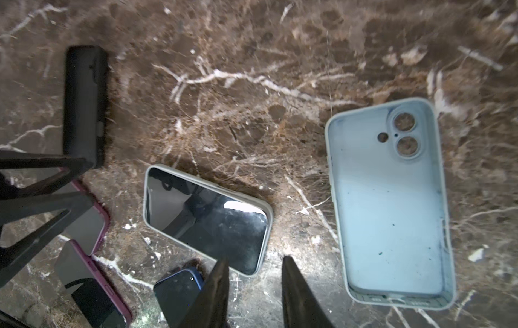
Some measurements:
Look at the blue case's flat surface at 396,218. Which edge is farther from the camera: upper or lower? Lower
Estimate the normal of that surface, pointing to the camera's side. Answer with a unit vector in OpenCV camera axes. [-0.30, 0.08, -0.95]
